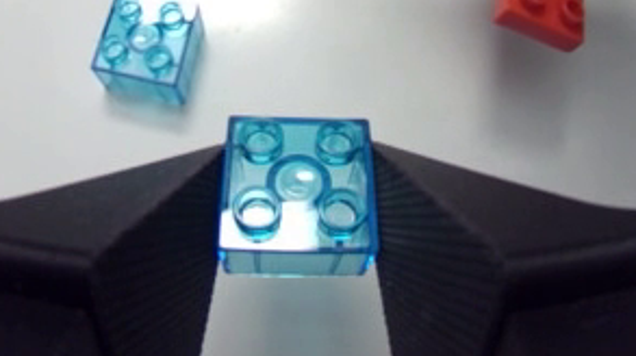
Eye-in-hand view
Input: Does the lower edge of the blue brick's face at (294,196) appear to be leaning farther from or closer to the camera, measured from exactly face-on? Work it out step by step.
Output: Normal (right, down, forward): (0.07, -0.22, -0.97)
Result: closer
